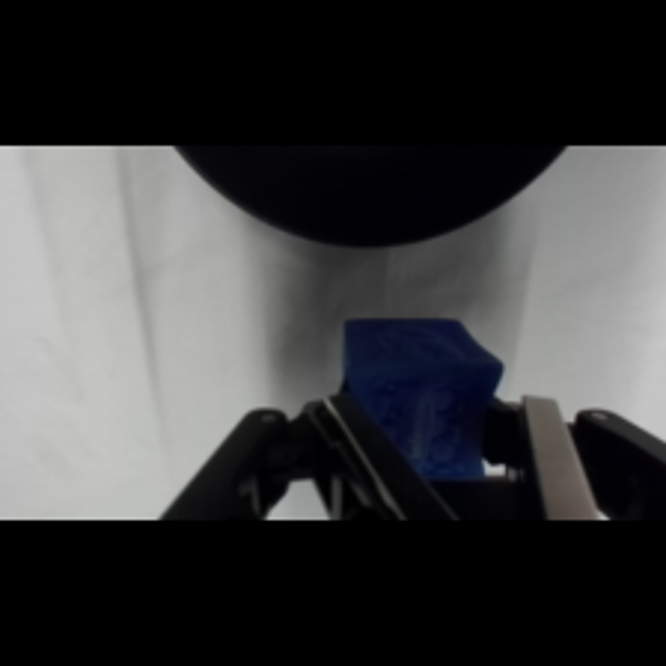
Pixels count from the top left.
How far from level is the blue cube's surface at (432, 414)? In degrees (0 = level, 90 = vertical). 4°
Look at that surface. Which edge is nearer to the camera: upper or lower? The upper edge
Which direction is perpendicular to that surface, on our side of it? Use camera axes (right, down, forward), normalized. x=0.02, y=0.23, z=-0.97
